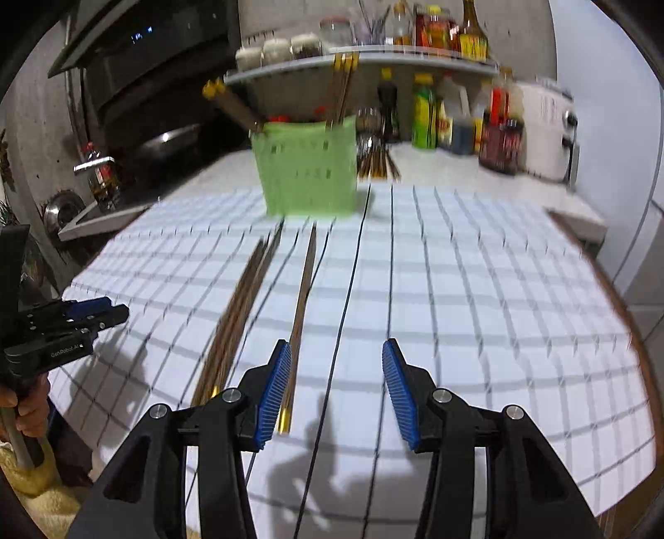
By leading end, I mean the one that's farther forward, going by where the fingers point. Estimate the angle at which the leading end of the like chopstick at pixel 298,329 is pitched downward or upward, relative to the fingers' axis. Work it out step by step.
Ends: upper 316,224; lower 284,434
Axis, lower to upper (right, down, forward): (0.04, -0.64, 0.76)
Fingers: (0.01, -0.20, 0.98)
Result: 28 degrees up
